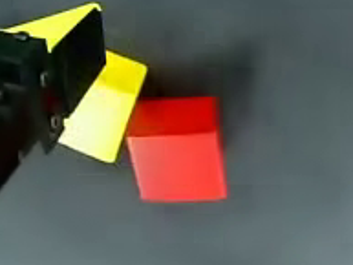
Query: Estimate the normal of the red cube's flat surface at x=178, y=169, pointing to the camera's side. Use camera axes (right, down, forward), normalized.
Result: [-0.06, 0.50, -0.86]
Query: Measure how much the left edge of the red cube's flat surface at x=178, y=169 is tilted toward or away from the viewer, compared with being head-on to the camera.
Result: away by 4 degrees
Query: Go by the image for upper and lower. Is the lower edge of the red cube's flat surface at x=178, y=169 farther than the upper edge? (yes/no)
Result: yes
